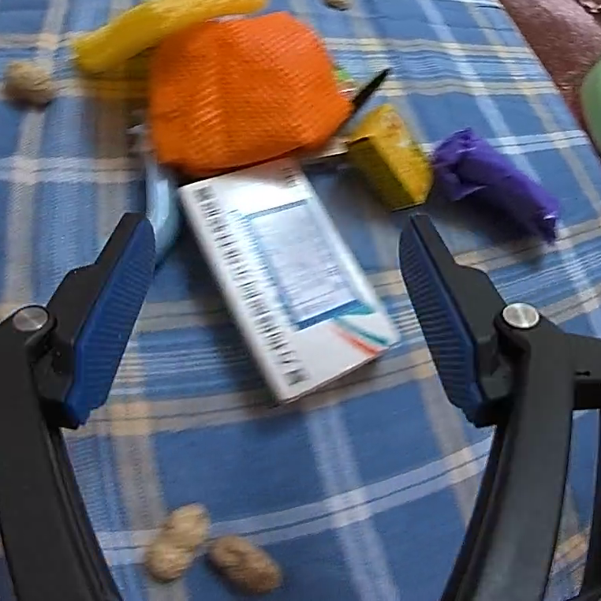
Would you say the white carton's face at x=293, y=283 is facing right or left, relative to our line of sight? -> right
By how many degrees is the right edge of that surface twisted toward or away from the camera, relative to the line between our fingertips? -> away by 11 degrees
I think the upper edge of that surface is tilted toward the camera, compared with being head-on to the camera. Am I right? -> no
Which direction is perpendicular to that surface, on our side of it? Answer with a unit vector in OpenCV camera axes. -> [0.24, -0.32, -0.91]
